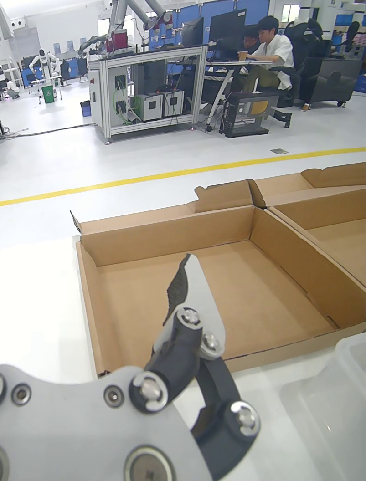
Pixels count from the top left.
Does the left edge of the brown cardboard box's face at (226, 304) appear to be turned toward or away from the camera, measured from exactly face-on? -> toward
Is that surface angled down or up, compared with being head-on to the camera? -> up
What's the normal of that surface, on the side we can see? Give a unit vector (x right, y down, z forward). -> (0.14, -0.77, -0.63)
